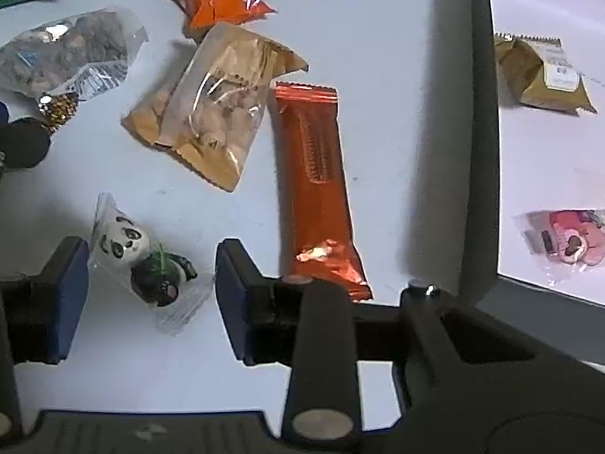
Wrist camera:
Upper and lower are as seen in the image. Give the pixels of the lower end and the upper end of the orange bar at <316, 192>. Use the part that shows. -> <329, 306> and <299, 78>
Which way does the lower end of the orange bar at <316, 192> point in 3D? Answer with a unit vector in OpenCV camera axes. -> (0.10, 0.84, -0.54)
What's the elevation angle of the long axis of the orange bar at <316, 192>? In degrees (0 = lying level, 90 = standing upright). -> 1 degree
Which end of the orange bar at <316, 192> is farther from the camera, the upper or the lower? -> upper
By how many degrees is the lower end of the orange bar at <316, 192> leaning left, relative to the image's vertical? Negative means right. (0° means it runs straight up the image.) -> -8
